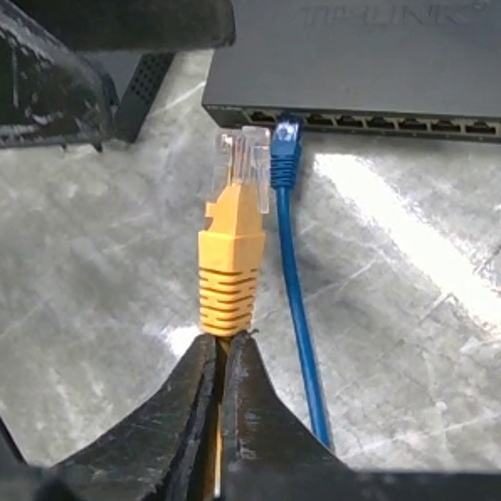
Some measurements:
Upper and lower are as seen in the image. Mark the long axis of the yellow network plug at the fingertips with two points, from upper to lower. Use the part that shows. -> (249, 126) and (221, 337)
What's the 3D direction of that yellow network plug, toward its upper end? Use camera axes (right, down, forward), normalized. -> x=0.14, y=-0.99, z=-0.10
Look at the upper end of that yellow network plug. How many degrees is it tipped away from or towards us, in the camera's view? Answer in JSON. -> {"direction": "towards", "degrees": 5}
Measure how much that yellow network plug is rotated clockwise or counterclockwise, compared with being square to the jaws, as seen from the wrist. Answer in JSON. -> {"direction": "CW", "degrees": 11}
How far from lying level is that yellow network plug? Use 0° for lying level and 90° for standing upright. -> 19 degrees
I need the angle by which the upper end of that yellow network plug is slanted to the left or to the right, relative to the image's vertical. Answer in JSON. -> {"direction": "right", "degrees": 8}
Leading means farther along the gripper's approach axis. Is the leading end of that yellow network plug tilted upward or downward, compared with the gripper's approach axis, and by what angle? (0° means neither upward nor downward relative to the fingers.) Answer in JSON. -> {"direction": "up", "degrees": 48}
